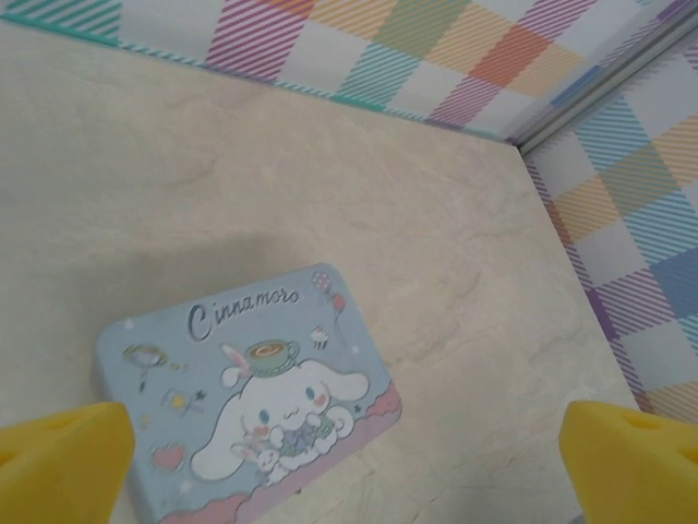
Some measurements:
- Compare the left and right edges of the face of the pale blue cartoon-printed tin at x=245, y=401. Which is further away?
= The right edge
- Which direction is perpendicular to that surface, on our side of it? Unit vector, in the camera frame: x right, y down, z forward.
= (0.52, -0.42, -0.74)
